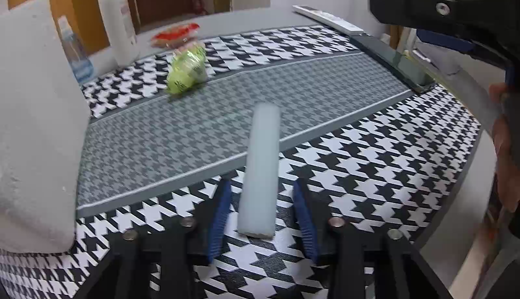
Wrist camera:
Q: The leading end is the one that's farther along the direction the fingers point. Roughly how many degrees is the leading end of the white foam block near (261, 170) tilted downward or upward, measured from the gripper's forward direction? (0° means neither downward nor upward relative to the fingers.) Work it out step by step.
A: Ends: upper (267, 103); lower (254, 237)
Axis, lower to upper (right, down, forward): [0.09, -0.80, 0.59]
Fingers: [0.00, -0.35, 0.94]
Result: up by 33 deg
